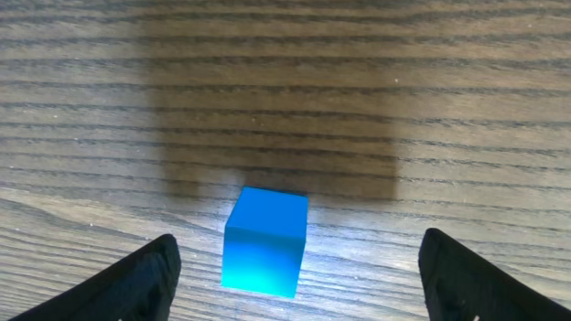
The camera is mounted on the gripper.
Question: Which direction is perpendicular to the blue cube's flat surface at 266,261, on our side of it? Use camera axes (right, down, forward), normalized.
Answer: [-0.09, 0.24, -0.97]

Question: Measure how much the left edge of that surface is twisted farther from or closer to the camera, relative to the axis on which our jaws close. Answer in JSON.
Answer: {"direction": "farther", "degrees": 3}

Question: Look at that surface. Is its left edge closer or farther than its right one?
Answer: Farther

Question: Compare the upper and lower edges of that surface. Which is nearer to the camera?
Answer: Upper

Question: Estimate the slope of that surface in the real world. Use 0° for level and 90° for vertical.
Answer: 5°

